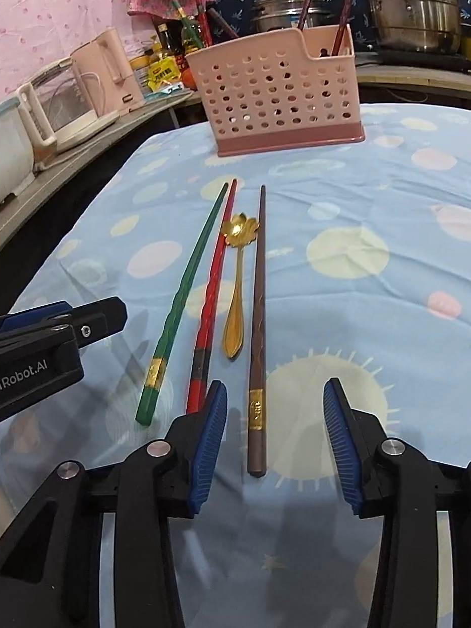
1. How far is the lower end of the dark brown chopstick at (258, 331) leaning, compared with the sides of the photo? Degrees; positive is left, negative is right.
1
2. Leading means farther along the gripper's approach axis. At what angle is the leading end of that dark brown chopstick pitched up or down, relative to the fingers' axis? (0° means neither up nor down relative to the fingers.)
35° up
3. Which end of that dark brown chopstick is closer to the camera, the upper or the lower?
lower
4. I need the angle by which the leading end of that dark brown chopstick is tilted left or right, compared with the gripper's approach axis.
1° left
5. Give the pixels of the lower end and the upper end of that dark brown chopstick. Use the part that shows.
(257, 477) and (262, 185)
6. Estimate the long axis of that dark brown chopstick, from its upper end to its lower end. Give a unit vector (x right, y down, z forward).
x=-0.07, y=0.76, z=-0.64
